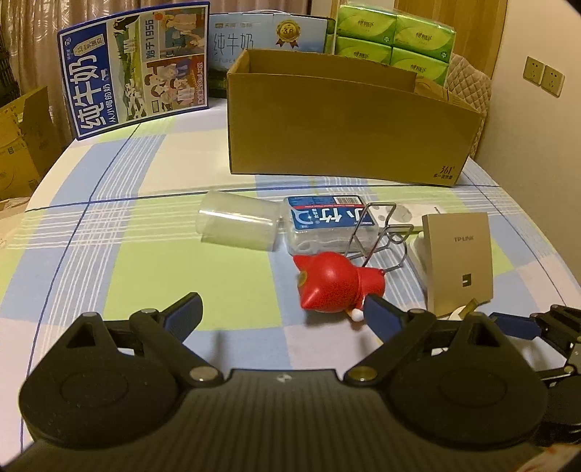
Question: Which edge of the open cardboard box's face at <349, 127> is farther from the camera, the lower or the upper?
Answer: the lower edge

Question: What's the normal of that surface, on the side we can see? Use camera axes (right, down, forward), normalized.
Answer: [0.07, 0.74, -0.66]

